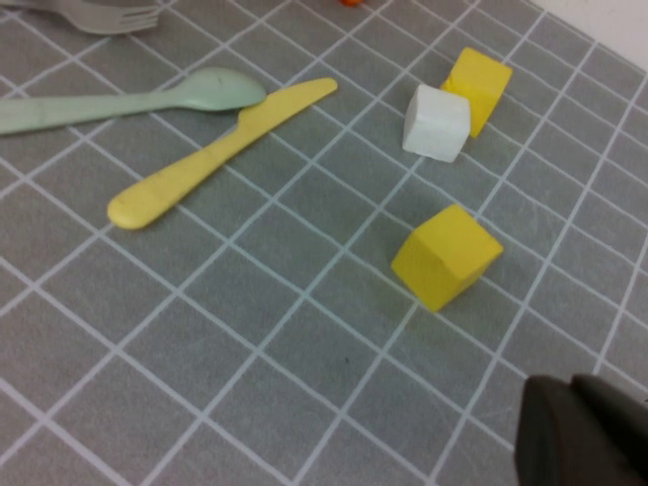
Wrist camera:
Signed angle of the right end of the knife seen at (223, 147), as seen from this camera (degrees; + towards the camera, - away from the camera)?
-38

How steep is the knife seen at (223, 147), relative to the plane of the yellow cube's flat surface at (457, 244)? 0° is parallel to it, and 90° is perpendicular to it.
4°.

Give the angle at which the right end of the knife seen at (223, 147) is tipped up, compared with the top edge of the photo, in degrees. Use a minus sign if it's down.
35

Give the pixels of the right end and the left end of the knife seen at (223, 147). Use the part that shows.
(330, 73) and (113, 223)

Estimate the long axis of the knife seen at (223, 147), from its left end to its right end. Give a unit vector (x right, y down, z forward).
(0.56, -0.55, 0.62)

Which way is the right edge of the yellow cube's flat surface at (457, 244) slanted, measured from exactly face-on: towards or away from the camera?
Away.

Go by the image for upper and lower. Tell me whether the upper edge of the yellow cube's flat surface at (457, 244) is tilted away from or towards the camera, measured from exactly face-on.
Away.

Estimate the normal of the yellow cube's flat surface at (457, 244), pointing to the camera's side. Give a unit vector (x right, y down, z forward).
(0.23, -0.53, -0.81)

